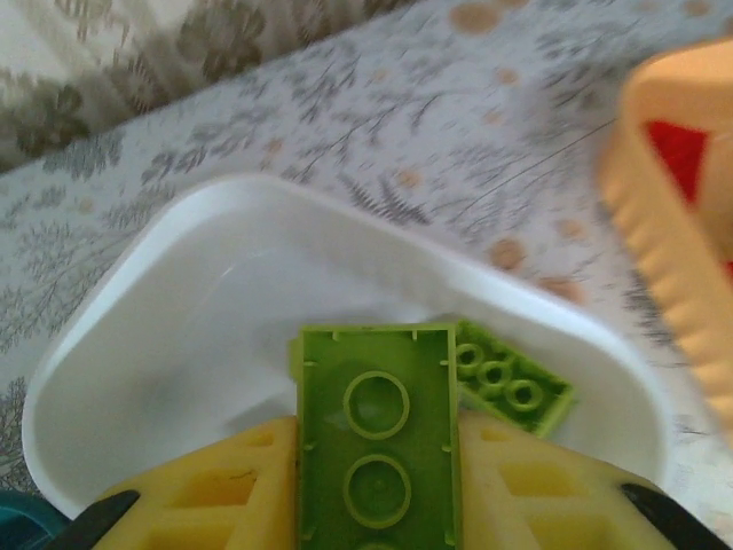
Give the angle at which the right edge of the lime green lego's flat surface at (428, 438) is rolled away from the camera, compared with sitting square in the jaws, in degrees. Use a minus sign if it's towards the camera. -4
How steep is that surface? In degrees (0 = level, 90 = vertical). 8 degrees
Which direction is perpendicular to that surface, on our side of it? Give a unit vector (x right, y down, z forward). [-0.10, -0.29, -0.95]
